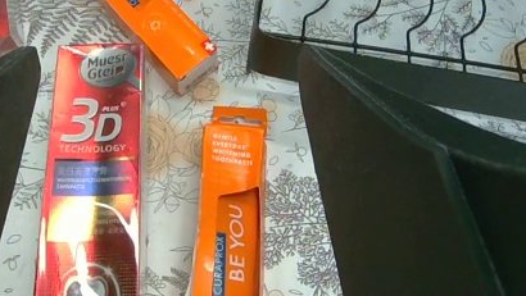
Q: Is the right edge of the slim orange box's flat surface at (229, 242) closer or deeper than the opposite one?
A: Deeper
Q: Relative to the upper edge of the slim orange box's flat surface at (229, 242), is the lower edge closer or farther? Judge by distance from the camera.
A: Closer
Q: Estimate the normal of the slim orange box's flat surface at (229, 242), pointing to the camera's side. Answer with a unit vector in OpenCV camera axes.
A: x=0.48, y=-0.28, z=-0.83
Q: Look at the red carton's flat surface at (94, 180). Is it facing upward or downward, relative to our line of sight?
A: Up
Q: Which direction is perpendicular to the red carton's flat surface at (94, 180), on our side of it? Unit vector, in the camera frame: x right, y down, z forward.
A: x=0.15, y=-0.30, z=-0.94
